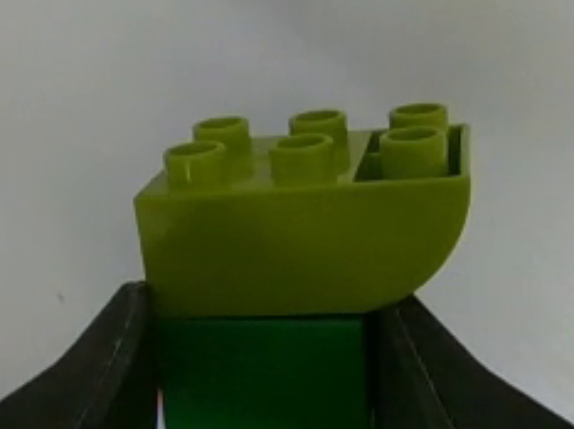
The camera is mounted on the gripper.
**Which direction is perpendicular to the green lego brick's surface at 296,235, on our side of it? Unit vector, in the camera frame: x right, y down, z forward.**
[-0.15, 0.31, -0.94]

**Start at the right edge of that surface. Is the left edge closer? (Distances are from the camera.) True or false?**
false

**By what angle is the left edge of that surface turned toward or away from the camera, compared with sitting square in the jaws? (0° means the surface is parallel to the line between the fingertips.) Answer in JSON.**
{"direction": "away", "degrees": 9}

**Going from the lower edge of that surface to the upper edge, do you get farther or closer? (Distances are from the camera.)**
closer

